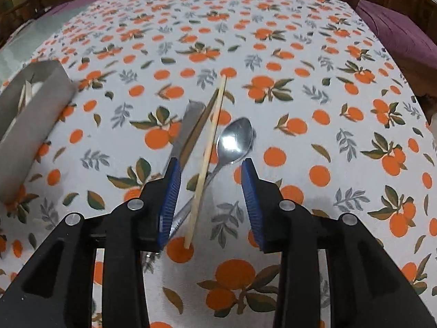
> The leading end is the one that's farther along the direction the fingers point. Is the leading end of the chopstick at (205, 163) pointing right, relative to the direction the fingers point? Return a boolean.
True
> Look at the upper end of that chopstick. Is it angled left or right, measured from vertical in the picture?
Right
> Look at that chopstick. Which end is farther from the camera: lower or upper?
Upper
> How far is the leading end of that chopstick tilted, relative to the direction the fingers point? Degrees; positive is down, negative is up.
-35
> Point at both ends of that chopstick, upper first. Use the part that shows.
(224, 76) and (186, 248)
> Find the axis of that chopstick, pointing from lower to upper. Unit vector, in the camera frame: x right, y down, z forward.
x=0.16, y=-0.88, z=0.44
